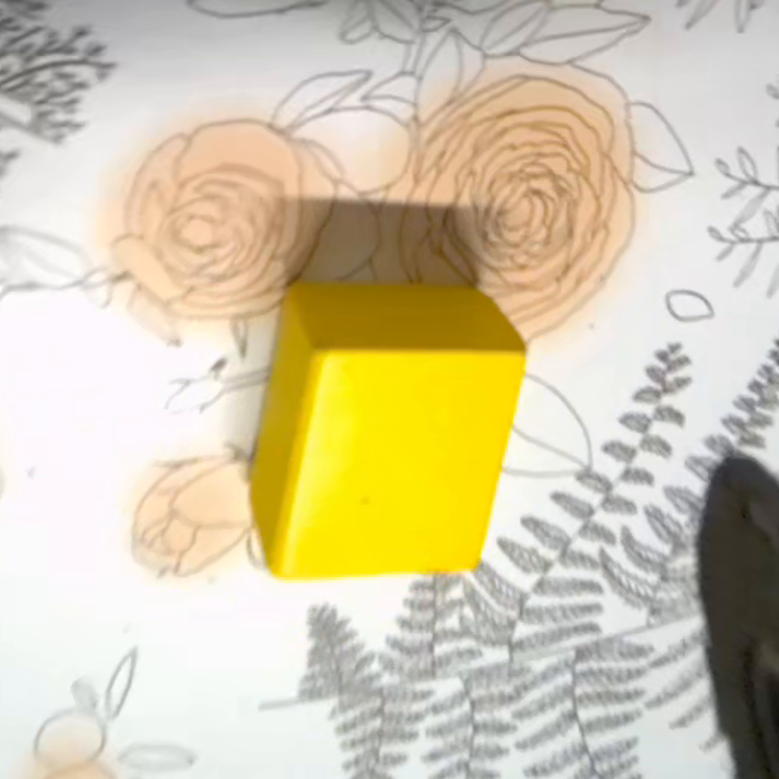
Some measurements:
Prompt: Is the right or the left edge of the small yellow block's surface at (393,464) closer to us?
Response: Left.

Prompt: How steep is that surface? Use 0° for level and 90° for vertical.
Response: 4 deg.

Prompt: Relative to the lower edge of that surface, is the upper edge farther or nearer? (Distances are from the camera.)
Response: Nearer.

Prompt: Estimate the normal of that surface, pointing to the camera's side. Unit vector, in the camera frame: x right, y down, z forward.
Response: (0.30, 0.60, -0.74)

